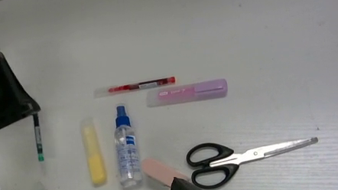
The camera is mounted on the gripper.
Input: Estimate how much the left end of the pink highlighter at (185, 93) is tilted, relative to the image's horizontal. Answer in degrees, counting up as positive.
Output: -8
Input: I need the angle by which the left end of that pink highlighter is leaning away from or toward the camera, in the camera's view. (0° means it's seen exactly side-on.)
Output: 11° away.
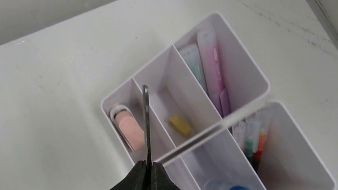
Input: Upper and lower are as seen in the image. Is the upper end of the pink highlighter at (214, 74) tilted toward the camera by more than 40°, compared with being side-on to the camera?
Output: No.
